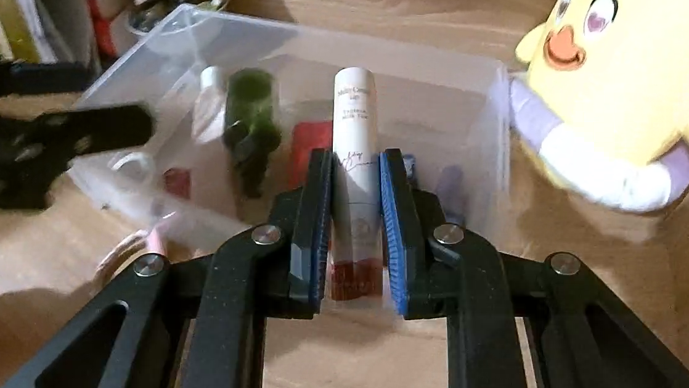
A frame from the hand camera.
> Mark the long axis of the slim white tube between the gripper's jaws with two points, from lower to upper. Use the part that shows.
(359, 300) and (350, 66)
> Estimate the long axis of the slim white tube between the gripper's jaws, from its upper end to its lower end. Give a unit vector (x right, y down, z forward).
(0.02, 0.95, -0.30)
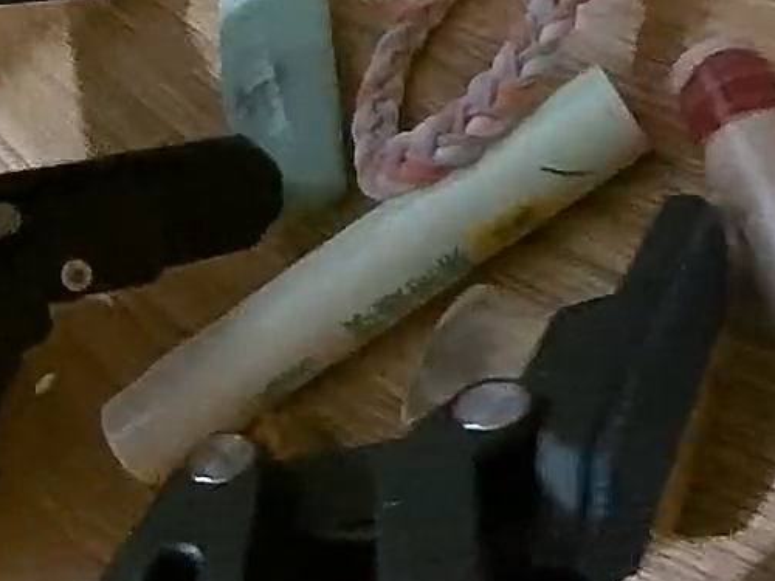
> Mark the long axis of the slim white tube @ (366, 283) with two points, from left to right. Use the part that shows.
(113, 452) and (630, 113)
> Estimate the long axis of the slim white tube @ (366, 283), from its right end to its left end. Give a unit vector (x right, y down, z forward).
(-0.80, 0.52, 0.30)
